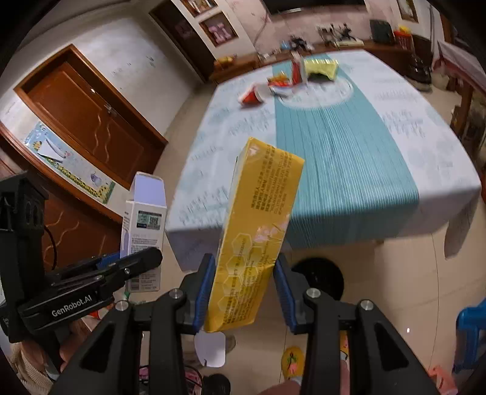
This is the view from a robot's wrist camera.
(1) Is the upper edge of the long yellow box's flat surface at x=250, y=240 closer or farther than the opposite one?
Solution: Closer
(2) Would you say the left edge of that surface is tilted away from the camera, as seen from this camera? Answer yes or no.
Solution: No
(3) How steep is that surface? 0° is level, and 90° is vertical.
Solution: 59°
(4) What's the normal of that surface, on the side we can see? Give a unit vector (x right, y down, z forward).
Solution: x=0.33, y=0.10, z=-0.94
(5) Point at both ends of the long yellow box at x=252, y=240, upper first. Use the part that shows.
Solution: x=273, y=141 and x=227, y=337
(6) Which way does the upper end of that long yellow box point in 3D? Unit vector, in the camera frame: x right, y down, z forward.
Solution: x=0.21, y=-0.98, z=-0.03
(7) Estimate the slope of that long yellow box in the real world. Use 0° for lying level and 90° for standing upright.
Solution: 25°
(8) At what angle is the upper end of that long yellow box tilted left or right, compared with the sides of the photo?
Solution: 13° right
